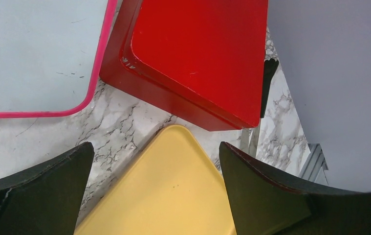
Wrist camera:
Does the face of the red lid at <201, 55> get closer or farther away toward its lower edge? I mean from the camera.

Closer

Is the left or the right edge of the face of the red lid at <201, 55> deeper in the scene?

The right edge

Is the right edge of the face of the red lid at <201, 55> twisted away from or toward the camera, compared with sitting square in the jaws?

Away from the camera

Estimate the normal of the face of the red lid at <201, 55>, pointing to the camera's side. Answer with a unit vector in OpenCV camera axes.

x=0.66, y=-0.11, z=-0.74

